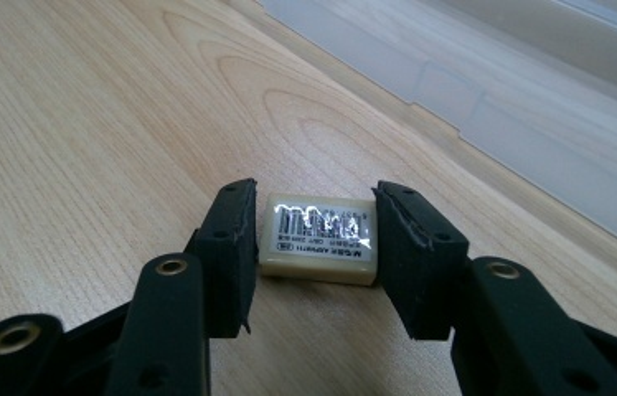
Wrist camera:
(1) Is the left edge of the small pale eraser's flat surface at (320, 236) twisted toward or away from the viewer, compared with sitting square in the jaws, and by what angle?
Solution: 0°
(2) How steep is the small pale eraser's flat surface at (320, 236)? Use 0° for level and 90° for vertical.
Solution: 2°
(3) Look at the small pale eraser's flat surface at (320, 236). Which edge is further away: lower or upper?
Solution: The upper edge
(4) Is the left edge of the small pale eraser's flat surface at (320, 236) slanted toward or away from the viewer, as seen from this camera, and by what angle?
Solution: 5° toward the viewer
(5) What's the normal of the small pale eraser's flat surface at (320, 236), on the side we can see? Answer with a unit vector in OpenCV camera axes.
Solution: x=0.06, y=-0.48, z=-0.87
